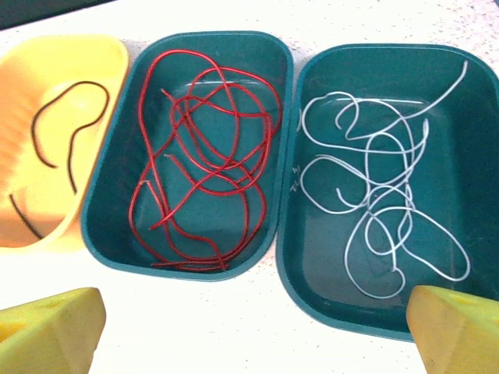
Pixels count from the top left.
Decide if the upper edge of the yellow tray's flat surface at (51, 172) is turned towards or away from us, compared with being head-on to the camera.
away from us
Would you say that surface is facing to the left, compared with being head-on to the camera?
yep
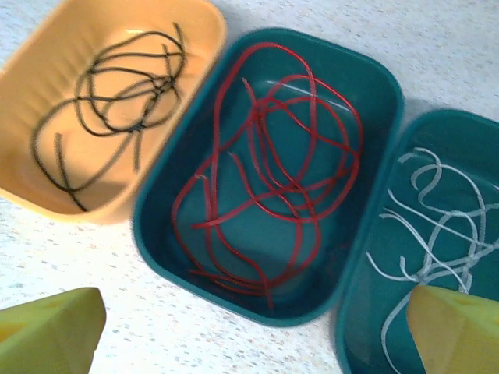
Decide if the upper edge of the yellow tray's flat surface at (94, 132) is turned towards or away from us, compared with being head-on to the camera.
away from us
